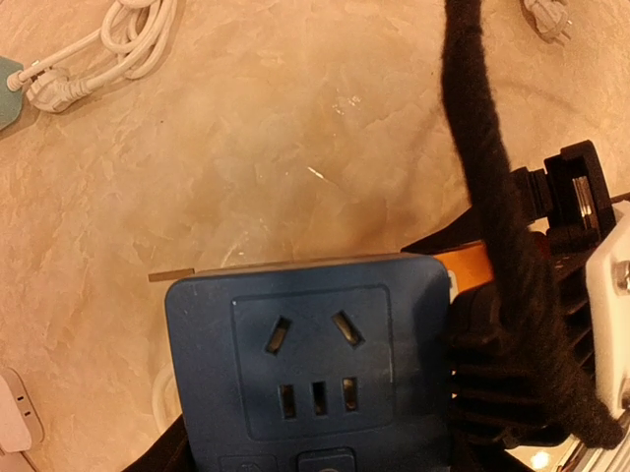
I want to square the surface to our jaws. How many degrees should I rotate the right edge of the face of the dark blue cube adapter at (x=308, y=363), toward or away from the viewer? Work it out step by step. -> Normal (right, down, forward): x=0.12, y=-0.09, z=-0.99
Line between the fingertips: x=1.00, y=-0.02, z=-0.01
Result: Turn it toward the viewer by 8°
